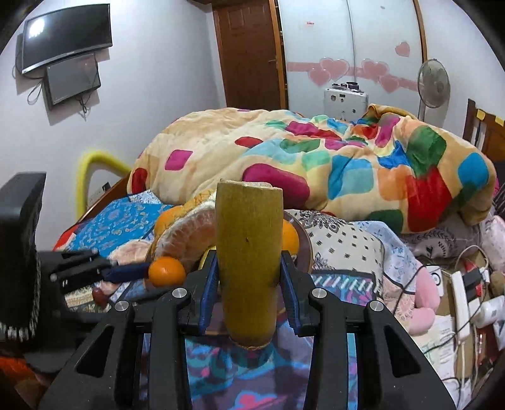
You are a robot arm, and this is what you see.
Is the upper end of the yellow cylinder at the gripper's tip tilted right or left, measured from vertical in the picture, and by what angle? left by 3°
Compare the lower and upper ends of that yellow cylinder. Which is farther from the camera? the lower end
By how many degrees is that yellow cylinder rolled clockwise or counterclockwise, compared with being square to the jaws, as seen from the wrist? counterclockwise by 3°
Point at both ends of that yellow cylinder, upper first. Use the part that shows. (244, 180) and (253, 348)
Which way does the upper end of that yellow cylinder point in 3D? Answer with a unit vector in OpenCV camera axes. (-0.04, -0.98, -0.20)
